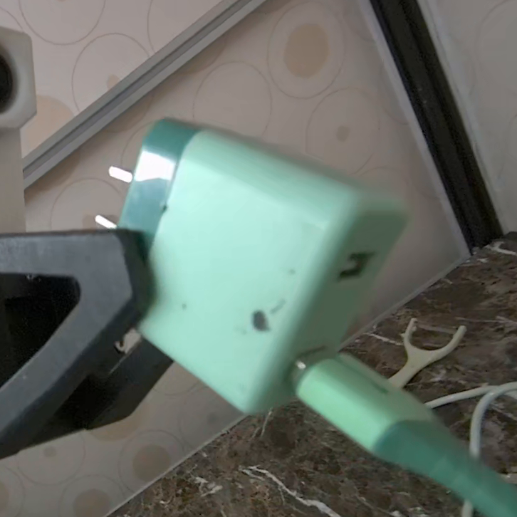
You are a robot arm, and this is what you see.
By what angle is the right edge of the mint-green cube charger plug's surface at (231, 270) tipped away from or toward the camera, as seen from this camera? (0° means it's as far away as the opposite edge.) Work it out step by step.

Normal (right, down, forward): (-0.47, 0.05, -0.88)
Result: 31 deg toward the camera

